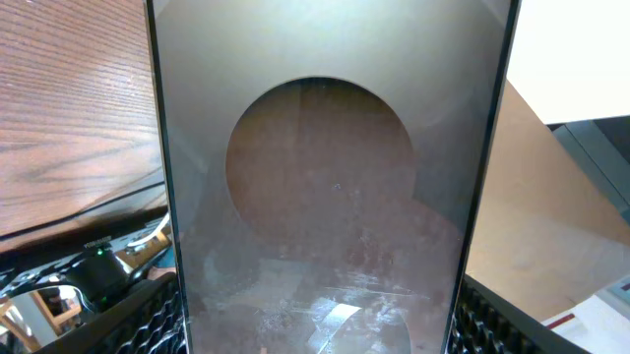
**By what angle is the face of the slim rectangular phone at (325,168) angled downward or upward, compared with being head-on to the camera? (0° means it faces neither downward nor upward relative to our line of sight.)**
16° downward

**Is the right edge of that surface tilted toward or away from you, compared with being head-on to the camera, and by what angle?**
1° toward me

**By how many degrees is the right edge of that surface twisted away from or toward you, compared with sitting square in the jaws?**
2° toward me

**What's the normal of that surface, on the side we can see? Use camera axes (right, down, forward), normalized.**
[-0.04, 0.31, -0.95]

